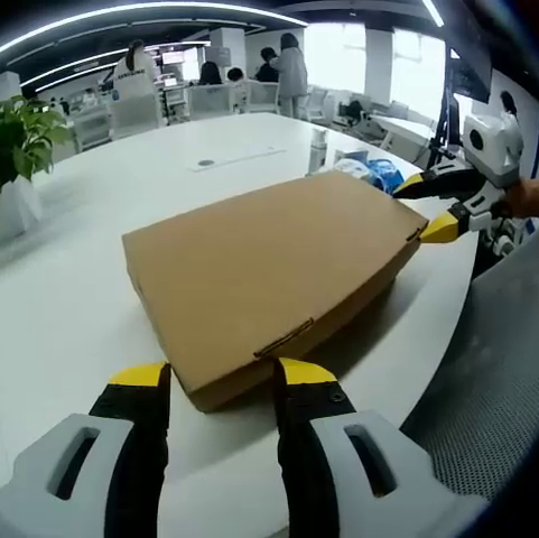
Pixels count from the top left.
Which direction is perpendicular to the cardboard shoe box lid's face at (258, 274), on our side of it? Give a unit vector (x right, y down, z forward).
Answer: x=0.11, y=-0.68, z=-0.73
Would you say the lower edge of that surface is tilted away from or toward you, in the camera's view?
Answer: toward
